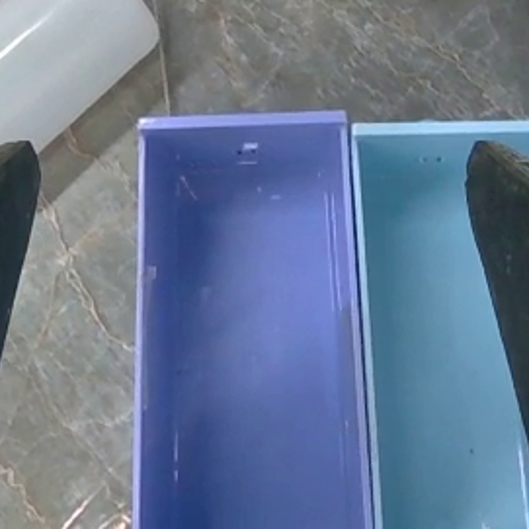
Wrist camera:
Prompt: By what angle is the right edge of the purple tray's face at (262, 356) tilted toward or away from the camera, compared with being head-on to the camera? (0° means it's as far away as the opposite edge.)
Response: Away from the camera by 1°.

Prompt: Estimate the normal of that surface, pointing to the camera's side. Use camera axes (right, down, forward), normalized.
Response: [0.03, -0.07, -1.00]

